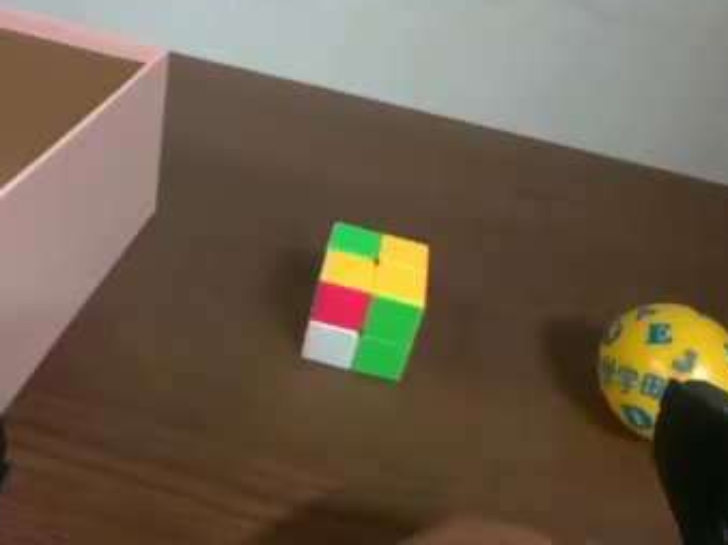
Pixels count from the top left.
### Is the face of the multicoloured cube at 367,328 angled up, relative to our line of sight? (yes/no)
no

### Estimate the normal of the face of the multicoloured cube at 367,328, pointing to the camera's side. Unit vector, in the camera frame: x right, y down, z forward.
(-0.12, 0.60, -0.79)

